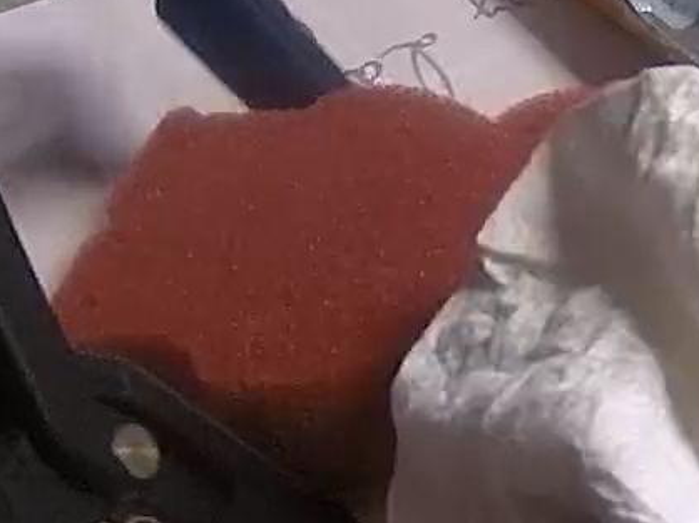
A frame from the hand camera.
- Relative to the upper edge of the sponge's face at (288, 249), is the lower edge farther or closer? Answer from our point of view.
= closer
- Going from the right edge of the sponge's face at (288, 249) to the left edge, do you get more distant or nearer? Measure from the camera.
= more distant
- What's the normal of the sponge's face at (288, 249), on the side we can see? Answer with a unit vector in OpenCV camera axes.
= x=-0.18, y=-0.70, z=-0.69
